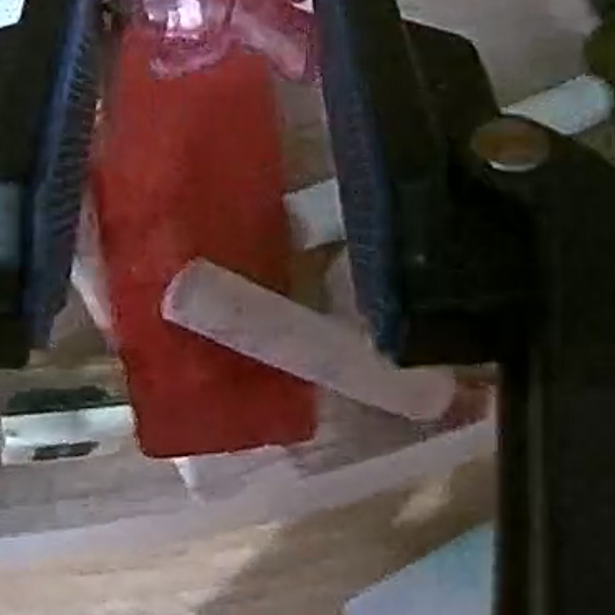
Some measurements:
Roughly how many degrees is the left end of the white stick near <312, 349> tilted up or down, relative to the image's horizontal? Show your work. Ends: left <174, 279>; right <454, 412>
Result: up by 25°
